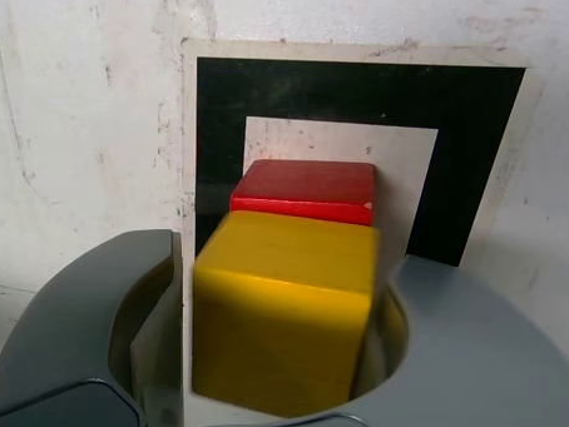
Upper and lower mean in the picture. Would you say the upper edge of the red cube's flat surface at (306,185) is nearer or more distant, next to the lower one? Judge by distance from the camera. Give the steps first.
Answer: Normal (right, down, forward): x=0.06, y=-0.92, z=-0.39
Result: More distant
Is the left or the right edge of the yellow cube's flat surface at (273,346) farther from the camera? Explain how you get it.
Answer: Normal (right, down, forward): x=-0.17, y=0.26, z=-0.95
Result: The left edge
